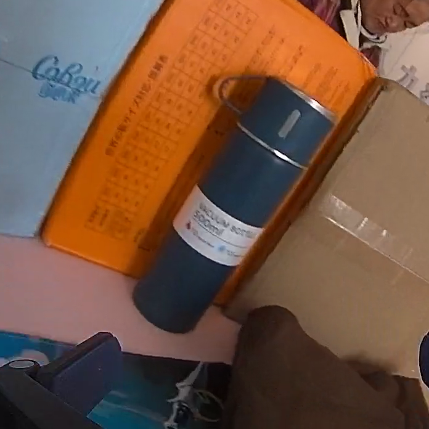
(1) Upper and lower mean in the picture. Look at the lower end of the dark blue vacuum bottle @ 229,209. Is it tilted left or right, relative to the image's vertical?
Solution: left
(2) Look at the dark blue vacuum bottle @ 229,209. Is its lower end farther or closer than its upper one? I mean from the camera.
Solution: farther
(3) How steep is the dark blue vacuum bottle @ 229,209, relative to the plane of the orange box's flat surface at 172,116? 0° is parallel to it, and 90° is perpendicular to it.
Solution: 3 degrees
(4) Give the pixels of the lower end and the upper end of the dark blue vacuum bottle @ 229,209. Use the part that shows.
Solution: 152,323 and 308,95
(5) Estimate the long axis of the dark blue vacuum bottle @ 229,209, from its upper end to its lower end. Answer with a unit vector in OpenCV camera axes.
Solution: [-0.53, 0.79, 0.30]
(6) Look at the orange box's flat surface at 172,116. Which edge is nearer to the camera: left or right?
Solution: left
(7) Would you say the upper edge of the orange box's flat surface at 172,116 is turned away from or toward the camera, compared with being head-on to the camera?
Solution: toward
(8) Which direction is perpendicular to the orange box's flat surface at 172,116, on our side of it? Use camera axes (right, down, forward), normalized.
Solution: [0.28, 0.45, -0.84]
